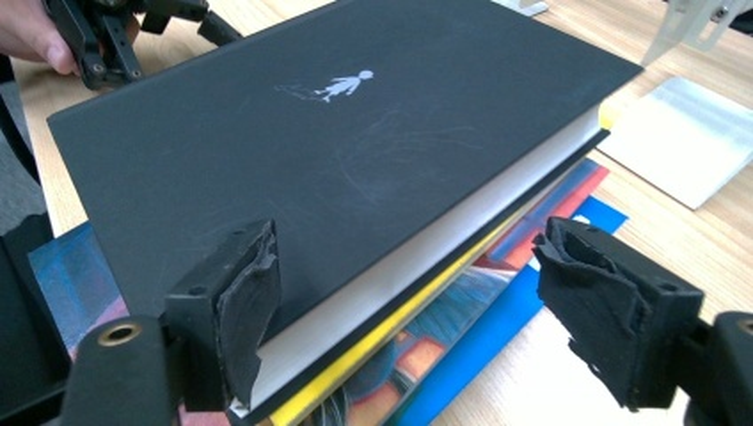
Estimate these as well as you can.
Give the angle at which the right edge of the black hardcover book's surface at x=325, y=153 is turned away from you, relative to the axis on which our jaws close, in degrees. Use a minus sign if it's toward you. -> -2
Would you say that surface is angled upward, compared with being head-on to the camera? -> yes
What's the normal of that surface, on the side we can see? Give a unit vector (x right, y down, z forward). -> x=-0.02, y=-0.59, z=-0.81
